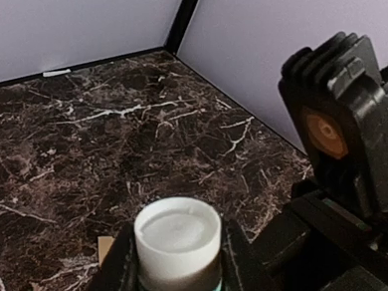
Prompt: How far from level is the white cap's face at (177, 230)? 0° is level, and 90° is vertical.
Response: 19°

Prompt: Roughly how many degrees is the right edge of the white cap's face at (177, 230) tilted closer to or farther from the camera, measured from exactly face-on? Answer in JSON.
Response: {"direction": "farther", "degrees": 1}

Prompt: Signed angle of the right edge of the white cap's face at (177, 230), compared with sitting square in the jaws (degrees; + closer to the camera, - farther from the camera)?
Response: -2

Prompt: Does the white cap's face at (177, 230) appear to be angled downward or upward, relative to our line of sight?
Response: Up

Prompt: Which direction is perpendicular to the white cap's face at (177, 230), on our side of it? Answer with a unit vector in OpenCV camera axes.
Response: (0.04, -0.79, -0.62)

